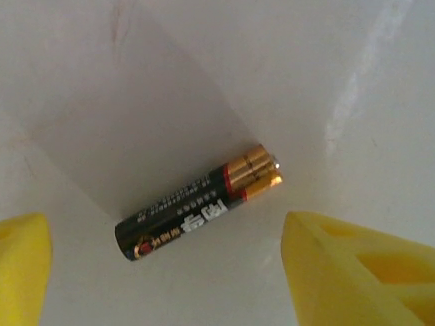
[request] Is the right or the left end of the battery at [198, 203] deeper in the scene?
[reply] the left end
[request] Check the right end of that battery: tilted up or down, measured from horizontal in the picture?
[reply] up
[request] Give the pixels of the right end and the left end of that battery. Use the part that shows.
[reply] [277, 161] and [118, 245]
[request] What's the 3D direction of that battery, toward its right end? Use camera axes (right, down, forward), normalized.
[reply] [0.87, -0.48, -0.10]
